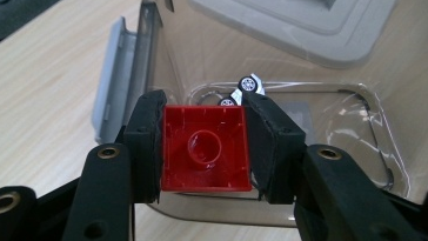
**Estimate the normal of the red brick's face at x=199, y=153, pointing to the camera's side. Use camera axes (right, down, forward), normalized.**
[0.12, -0.37, -0.92]

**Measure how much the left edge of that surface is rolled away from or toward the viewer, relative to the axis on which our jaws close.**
0°

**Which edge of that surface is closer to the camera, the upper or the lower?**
The lower edge

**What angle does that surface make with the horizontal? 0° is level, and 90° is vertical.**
6°

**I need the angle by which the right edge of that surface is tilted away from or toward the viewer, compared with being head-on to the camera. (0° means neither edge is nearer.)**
Away from the viewer by 4°

